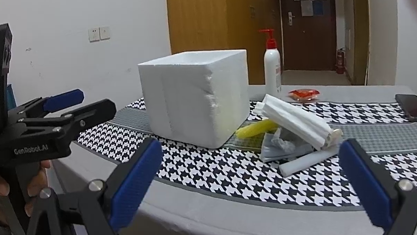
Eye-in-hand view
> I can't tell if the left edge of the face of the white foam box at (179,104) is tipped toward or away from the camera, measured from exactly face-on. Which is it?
Away.
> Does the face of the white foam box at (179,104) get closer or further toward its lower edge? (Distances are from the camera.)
Further.
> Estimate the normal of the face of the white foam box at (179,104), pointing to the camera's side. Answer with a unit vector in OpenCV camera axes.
(-0.49, 0.41, -0.77)
